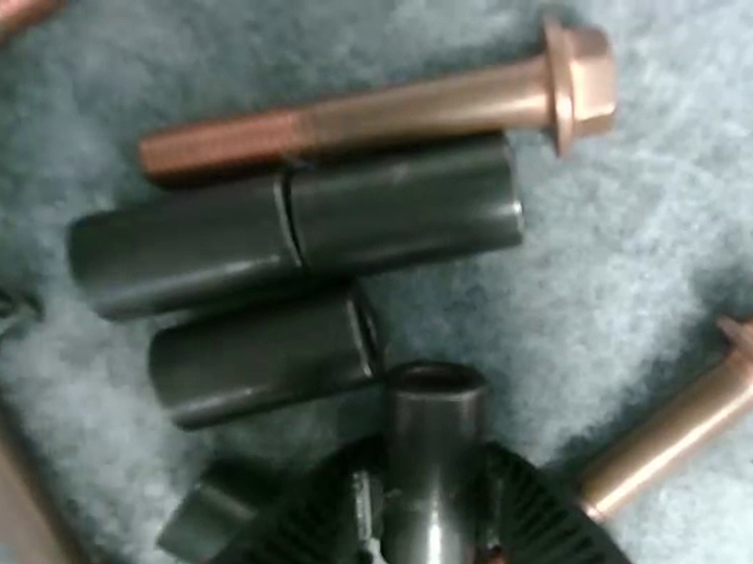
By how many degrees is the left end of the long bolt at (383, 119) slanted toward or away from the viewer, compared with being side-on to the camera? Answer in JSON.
{"direction": "away", "degrees": 13}
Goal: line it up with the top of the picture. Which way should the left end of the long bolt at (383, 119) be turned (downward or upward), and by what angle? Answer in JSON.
{"turn": "up", "degrees": 9}
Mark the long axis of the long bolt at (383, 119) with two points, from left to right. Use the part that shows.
(140, 159) and (616, 81)
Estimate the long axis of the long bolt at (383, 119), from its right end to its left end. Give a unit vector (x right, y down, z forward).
(-0.96, 0.13, 0.25)
